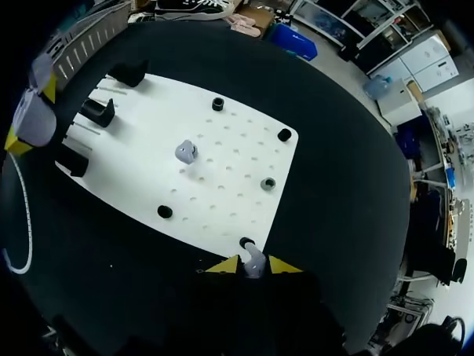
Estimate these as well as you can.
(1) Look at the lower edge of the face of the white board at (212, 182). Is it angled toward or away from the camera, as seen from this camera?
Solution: toward
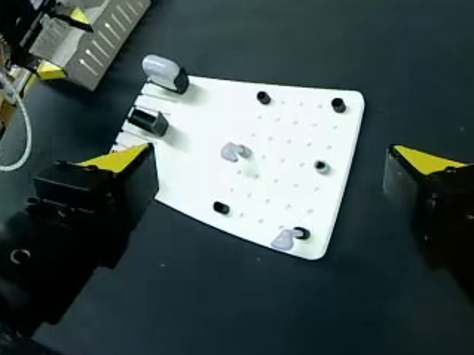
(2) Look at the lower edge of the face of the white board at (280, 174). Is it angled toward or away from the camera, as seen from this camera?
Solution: toward
